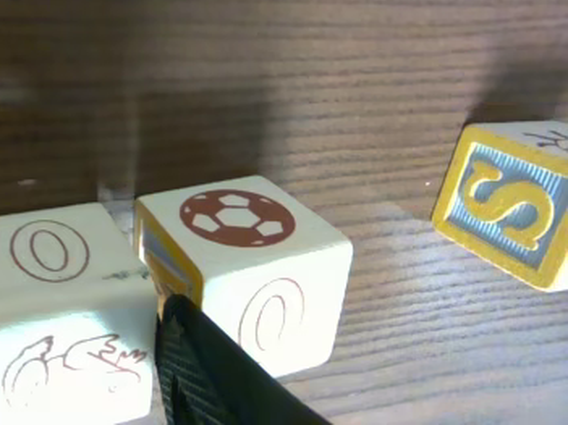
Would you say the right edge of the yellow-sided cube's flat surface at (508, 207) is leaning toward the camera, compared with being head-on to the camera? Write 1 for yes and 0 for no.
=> 1
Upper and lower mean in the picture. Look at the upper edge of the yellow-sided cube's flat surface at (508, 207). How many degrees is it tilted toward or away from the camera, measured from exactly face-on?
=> 10 degrees toward the camera
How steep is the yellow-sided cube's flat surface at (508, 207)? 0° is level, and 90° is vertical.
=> 88 degrees
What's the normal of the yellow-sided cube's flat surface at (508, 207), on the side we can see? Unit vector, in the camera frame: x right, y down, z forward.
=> [-0.77, 0.14, -0.62]
